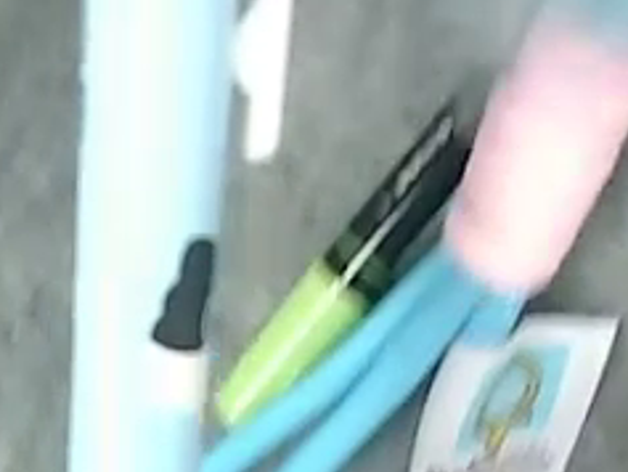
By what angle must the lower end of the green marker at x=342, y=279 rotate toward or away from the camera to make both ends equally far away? turn it 4° toward the camera
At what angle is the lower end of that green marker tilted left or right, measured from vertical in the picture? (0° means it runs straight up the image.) 40° left
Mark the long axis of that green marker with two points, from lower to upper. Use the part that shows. x=223, y=423 and x=473, y=123
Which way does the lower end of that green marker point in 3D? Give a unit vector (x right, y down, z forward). [-0.64, 0.77, 0.05]
